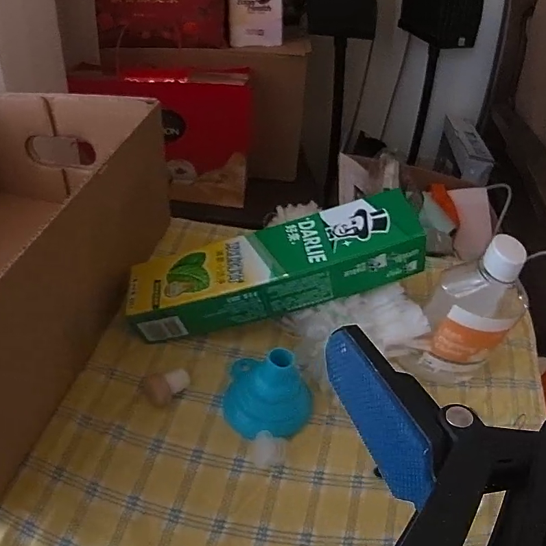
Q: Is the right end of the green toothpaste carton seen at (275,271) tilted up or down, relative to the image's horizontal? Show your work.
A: Ends: right (423,227); left (124,306)
Result: up
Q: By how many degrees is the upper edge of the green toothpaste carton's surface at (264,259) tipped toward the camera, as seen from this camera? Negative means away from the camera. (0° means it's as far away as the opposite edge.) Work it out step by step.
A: Normal (right, down, forward): (-0.22, -0.63, -0.75)
Result: -42
